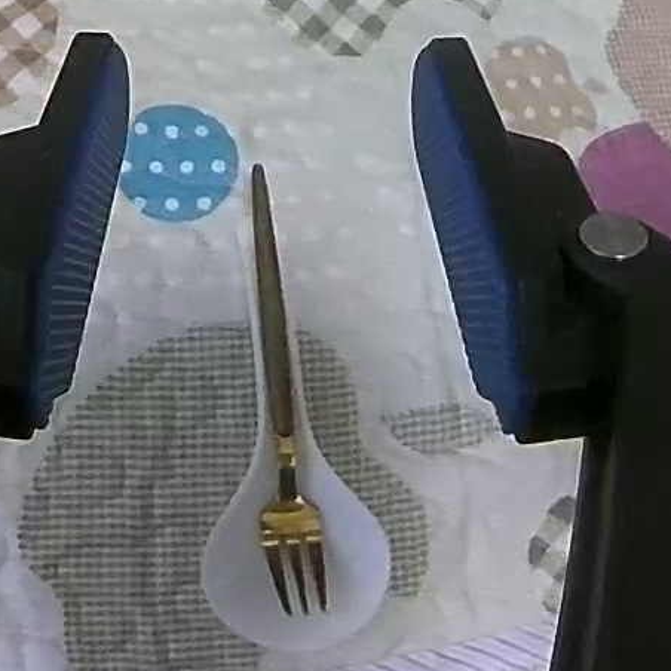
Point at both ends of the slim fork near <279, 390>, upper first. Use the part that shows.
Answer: <258, 163> and <302, 613>
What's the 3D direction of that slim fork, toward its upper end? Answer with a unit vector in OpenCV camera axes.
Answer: [-0.12, -0.97, 0.20]
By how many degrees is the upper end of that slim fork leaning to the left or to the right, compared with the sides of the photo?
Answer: To the left by 6 degrees
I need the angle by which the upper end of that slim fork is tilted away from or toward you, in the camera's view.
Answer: Away from me by 9 degrees
